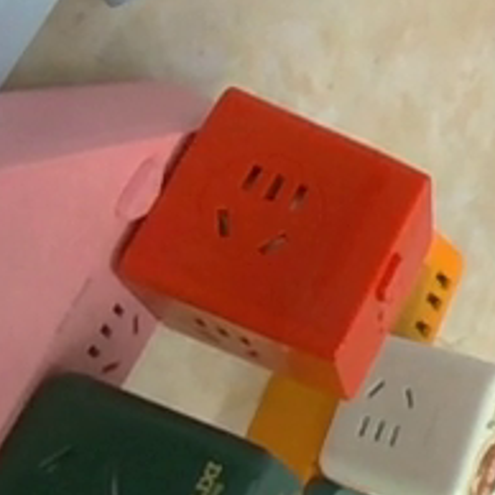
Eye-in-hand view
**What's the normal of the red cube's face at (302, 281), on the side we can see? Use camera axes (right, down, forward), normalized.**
(-0.16, -0.33, -0.93)

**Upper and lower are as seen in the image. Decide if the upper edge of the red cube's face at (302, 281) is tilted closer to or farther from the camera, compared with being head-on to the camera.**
Farther from the camera

